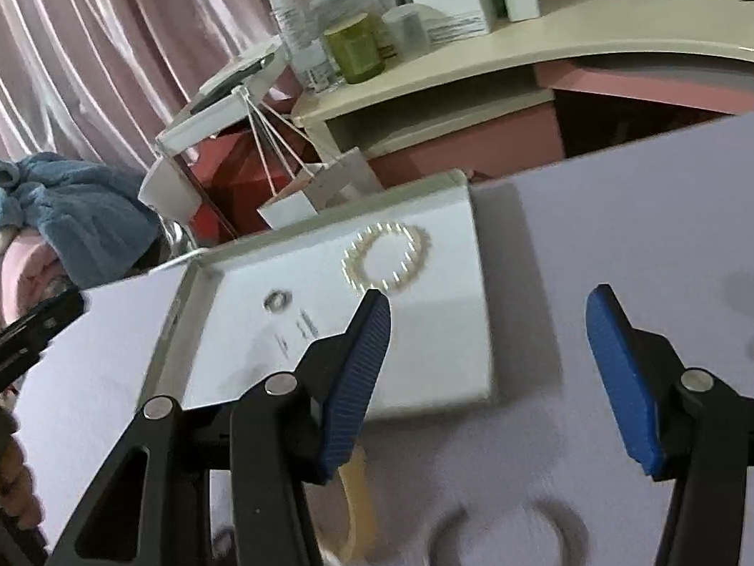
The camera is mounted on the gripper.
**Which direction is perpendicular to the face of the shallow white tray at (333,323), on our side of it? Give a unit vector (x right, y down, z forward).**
(-0.45, -0.59, -0.67)

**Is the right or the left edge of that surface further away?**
Left.

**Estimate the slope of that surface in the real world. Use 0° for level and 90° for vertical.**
1 deg.

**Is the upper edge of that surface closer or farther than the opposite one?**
Farther.

